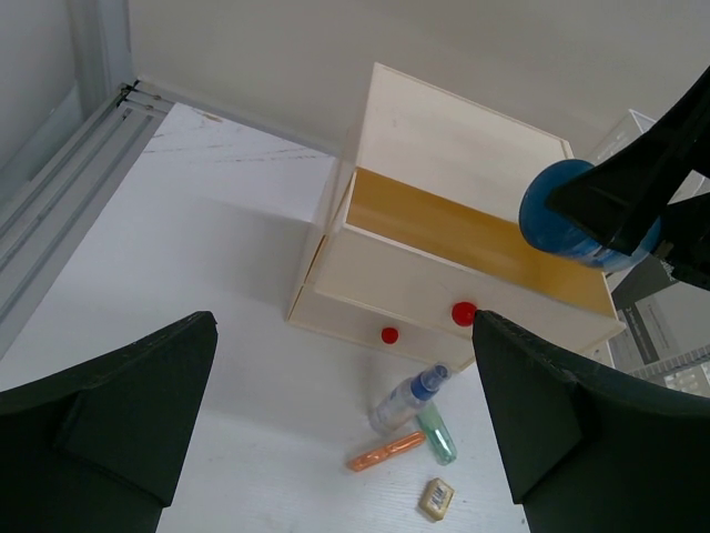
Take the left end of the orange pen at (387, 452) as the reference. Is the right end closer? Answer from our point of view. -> no
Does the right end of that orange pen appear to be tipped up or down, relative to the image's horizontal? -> up
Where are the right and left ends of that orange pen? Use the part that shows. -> (425, 435) and (348, 468)
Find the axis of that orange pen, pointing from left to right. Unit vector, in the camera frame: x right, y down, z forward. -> [0.90, -0.21, 0.37]
